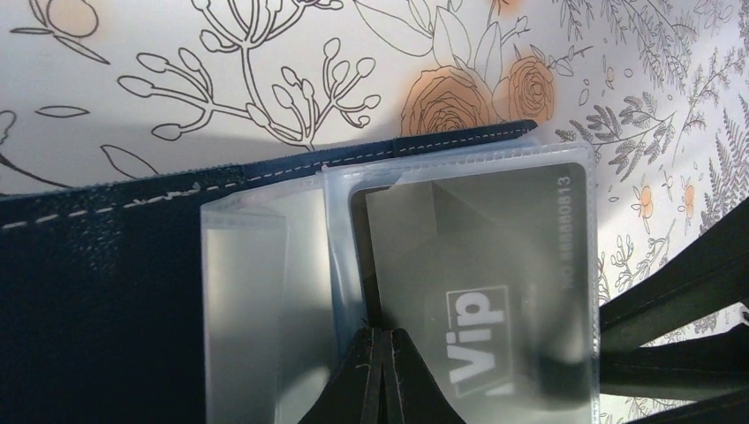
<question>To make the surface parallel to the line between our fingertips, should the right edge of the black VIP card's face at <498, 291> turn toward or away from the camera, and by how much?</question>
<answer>turn it away from the camera by 1 degree</answer>
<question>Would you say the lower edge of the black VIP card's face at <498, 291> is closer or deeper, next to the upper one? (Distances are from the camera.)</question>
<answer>deeper</answer>
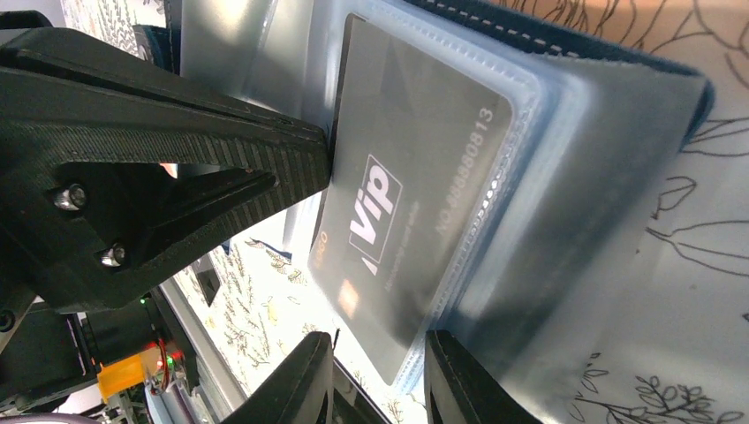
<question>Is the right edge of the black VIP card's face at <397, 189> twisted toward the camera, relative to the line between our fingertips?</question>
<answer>yep</answer>
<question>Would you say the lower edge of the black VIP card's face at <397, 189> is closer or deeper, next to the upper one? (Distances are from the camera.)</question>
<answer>deeper</answer>
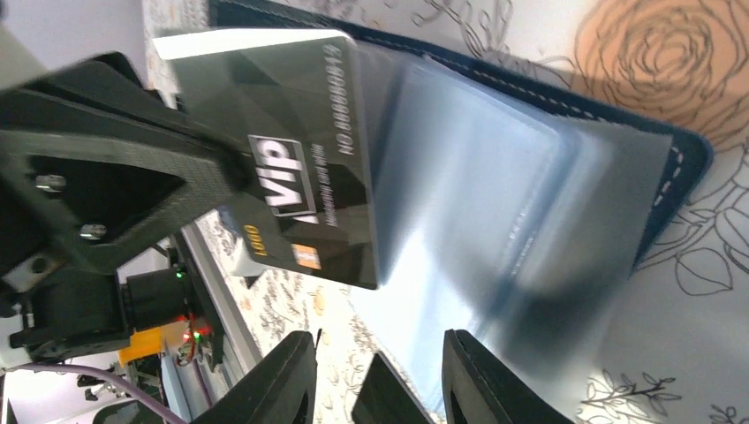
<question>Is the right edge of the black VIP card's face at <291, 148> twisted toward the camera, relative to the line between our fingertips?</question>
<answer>yep</answer>
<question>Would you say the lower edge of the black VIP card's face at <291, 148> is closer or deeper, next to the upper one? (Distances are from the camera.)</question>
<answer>deeper</answer>
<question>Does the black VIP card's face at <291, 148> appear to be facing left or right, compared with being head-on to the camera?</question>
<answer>left</answer>
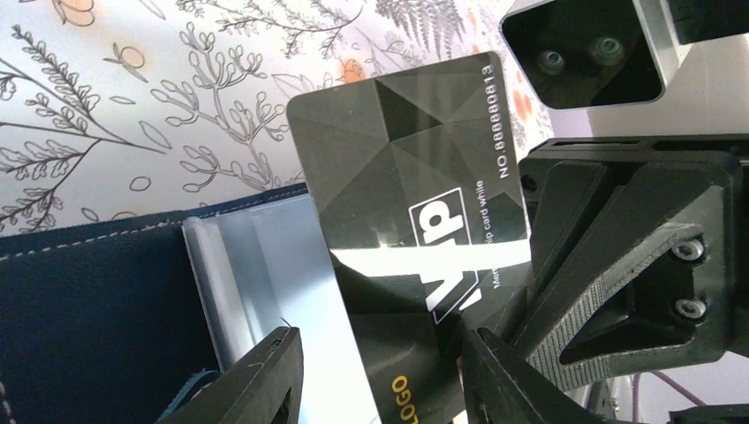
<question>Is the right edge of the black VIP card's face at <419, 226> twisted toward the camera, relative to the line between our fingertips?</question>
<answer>nope</answer>
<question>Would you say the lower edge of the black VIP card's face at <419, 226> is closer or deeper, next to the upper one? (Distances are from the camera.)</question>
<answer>deeper</answer>
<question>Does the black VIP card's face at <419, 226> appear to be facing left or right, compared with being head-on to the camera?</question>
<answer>right</answer>
